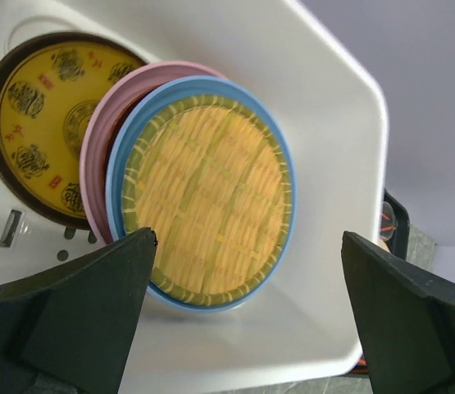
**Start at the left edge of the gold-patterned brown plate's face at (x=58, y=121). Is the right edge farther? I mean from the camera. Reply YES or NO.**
YES

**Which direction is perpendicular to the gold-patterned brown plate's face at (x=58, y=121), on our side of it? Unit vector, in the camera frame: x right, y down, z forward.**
(0.59, 0.01, -0.81)

